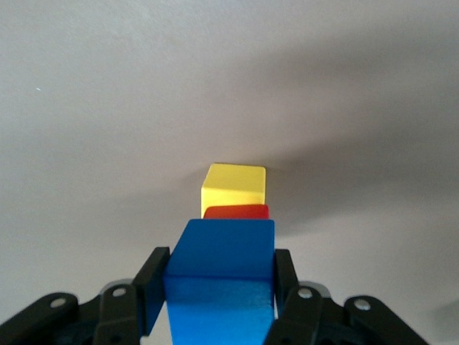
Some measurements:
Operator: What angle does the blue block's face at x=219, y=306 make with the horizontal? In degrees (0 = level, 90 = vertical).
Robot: 8 degrees
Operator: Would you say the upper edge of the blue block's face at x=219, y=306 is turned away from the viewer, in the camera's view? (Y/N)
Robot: N
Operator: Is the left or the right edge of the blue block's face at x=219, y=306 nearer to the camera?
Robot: Right
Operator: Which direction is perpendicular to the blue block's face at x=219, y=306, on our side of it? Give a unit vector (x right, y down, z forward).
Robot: (-0.14, 0.32, -0.94)
